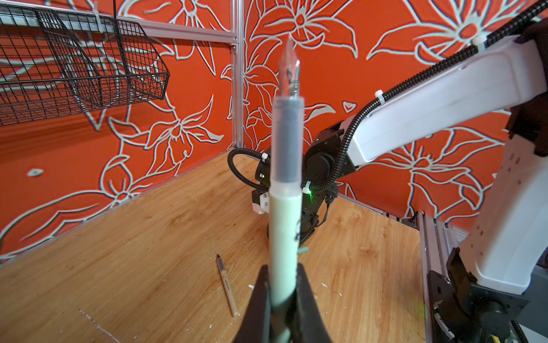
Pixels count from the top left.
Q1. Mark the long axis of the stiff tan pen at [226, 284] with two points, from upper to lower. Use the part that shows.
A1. [217, 254] and [236, 317]

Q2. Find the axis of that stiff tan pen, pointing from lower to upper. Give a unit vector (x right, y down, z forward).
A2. (-0.47, -0.51, 0.72)

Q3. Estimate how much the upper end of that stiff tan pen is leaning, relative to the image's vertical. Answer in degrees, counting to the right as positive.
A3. -17

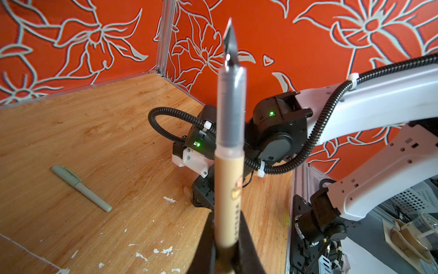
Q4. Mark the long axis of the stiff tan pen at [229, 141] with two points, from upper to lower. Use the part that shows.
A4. [232, 18] and [226, 273]

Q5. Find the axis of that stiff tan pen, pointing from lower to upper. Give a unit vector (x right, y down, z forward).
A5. (0.01, -0.97, -0.24)

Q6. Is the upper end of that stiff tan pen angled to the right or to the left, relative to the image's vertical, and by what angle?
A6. Right by 1°

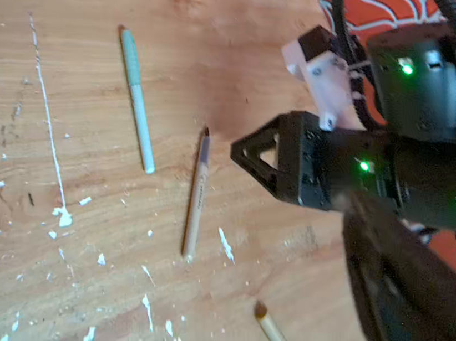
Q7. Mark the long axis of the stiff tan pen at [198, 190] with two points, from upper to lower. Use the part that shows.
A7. [208, 127] and [187, 262]

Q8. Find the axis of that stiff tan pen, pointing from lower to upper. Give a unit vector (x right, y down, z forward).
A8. (0.15, -0.93, 0.34)

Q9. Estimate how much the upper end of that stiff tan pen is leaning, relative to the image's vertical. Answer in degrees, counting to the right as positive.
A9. 9

